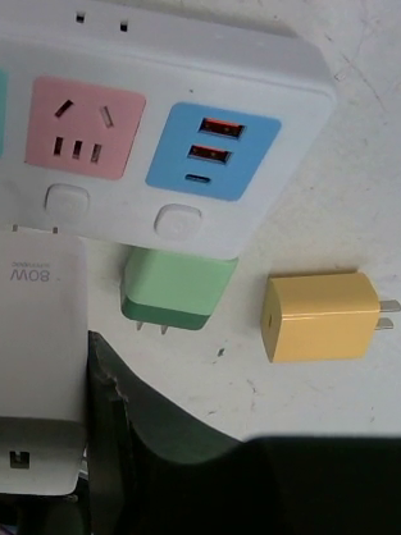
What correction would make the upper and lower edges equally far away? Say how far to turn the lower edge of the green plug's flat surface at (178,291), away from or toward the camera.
Turn it toward the camera by 43°.
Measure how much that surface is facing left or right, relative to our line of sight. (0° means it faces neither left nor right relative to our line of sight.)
Right by 6°.
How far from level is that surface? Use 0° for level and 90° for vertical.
3°.
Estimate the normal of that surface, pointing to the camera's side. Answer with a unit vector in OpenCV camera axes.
(0.11, 0.64, -0.76)
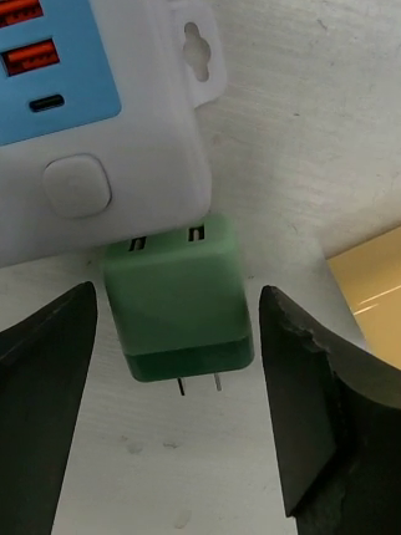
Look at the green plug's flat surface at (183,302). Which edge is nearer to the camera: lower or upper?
Upper.
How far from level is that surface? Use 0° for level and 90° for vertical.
6°.
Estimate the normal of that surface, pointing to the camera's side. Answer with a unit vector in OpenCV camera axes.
(0.02, 0.41, -0.91)
